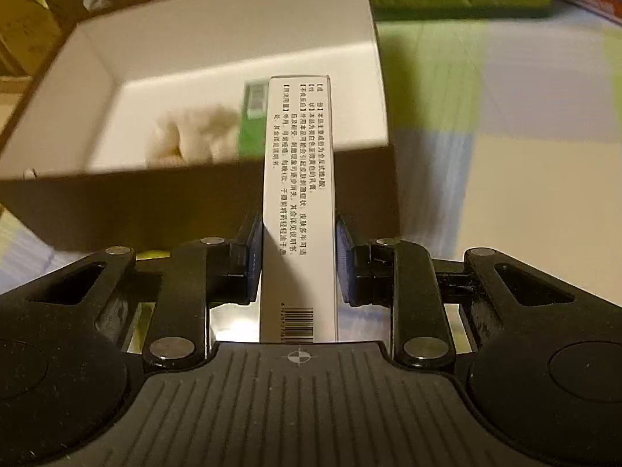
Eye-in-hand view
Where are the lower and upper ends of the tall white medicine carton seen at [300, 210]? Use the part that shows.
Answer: [299, 344] and [301, 75]
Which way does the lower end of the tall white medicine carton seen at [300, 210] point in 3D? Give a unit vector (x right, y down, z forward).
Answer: x=0.00, y=0.95, z=-0.30
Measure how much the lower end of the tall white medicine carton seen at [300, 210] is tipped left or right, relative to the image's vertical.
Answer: 0°.
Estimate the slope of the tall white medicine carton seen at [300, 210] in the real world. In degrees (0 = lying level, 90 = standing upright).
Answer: 10°.
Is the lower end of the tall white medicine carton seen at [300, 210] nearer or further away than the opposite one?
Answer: Nearer.
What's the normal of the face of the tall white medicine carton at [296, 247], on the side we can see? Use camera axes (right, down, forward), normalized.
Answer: x=-0.04, y=-0.29, z=-0.95
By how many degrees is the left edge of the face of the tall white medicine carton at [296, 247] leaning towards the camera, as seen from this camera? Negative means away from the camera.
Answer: -4
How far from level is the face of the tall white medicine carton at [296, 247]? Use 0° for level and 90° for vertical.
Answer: 14°.
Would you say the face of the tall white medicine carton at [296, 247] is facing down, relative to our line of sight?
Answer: No.
